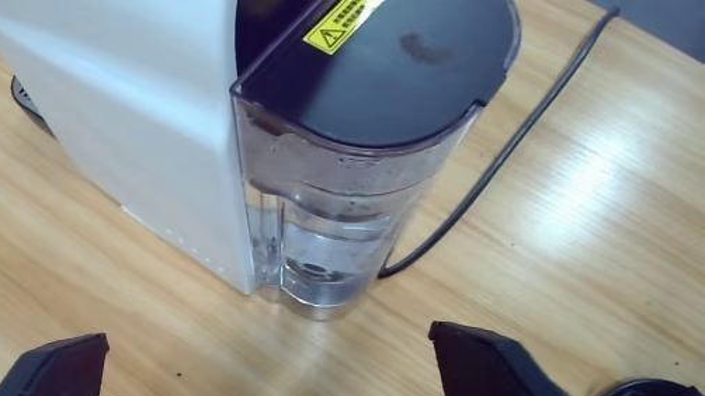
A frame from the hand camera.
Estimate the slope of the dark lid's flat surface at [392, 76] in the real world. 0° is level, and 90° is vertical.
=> 0 deg
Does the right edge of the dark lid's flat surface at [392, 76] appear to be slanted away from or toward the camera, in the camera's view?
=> Away
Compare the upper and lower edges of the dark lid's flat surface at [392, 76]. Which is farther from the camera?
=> Upper
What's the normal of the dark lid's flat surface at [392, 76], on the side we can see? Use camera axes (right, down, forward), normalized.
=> [0.15, -0.58, -0.80]
